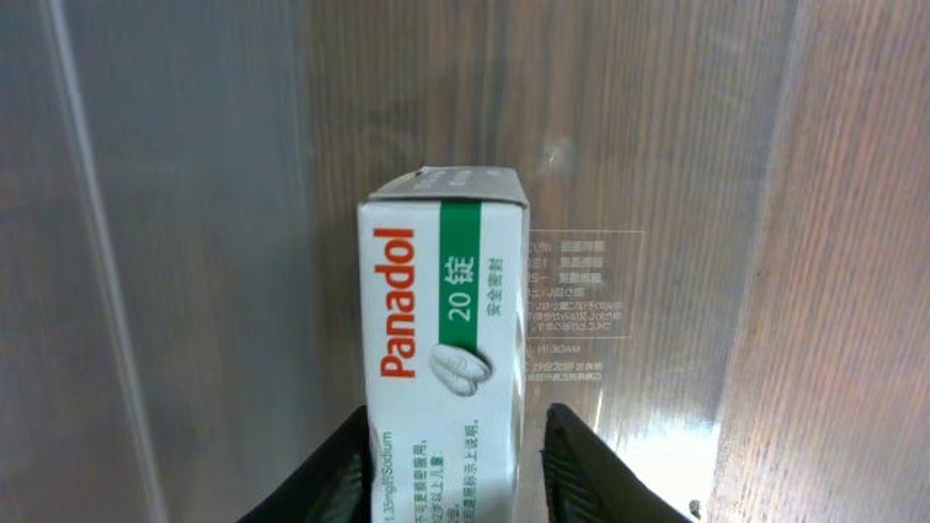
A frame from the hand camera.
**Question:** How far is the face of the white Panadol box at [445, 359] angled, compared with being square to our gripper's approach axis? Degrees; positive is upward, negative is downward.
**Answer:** 12

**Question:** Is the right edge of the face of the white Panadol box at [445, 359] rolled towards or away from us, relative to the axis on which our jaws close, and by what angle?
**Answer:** Away from us by 1 degree.

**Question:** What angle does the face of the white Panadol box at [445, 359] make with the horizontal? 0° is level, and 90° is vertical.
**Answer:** 3 degrees.

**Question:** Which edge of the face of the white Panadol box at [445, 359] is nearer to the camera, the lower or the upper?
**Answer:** The upper edge.

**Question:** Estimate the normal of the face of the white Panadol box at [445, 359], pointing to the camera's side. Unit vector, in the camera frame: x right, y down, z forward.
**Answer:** [0.01, 0.24, -0.97]

